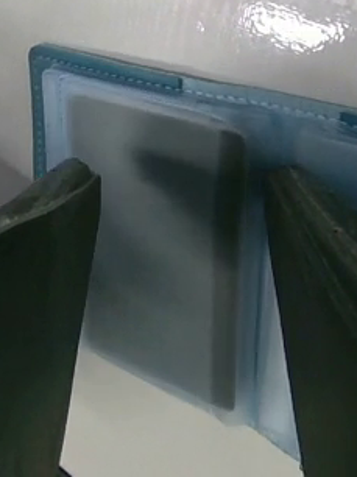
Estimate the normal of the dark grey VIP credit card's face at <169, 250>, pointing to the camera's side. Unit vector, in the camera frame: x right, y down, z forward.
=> (-0.58, 0.43, -0.69)
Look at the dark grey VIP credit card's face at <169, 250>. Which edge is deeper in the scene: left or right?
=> the left edge
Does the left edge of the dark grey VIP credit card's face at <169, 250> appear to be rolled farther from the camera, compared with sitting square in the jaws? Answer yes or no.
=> yes
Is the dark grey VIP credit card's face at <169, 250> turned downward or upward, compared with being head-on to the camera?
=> downward
